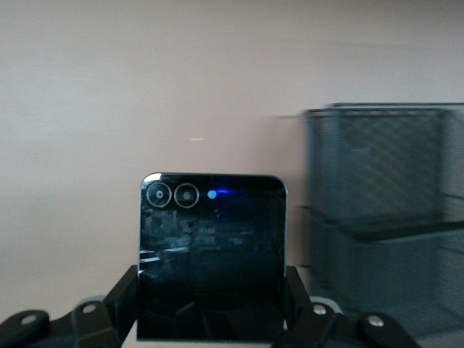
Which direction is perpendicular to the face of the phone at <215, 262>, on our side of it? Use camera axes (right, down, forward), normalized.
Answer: x=-0.02, y=-0.06, z=-1.00
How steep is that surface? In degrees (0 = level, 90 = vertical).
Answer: 15°
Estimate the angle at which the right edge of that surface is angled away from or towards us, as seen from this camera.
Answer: towards by 4°
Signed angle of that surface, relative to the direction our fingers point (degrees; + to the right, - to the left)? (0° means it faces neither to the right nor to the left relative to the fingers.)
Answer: -1
